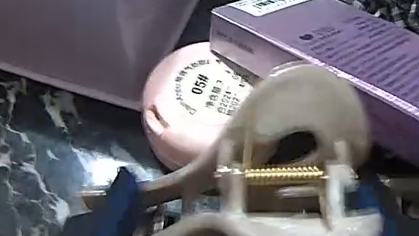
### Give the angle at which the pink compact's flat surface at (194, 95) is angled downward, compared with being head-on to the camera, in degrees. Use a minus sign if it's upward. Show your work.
Normal (right, down, forward): x=-0.02, y=-0.55, z=-0.84
Result: -36

